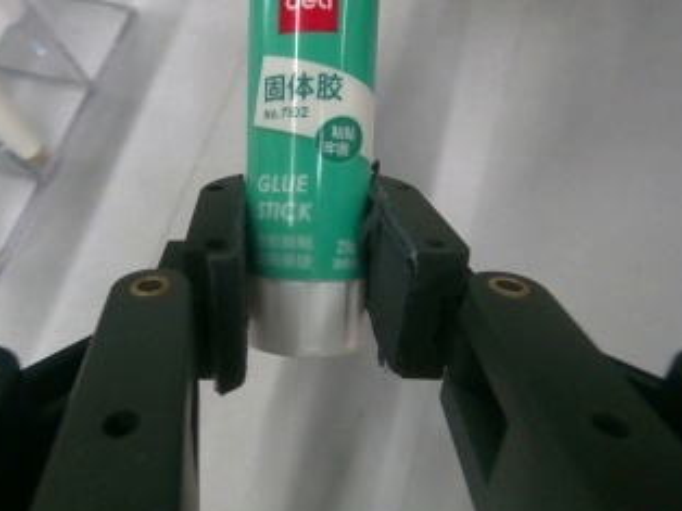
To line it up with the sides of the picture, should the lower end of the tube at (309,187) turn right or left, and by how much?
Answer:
Turn it 4° right.
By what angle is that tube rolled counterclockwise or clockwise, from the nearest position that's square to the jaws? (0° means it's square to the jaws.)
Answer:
3° clockwise.
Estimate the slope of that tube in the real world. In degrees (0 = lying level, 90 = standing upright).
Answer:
23°.
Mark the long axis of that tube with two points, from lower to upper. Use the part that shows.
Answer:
(299,356) and (321,0)
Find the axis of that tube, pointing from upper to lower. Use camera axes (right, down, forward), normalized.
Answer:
(-0.07, 0.99, 0.08)
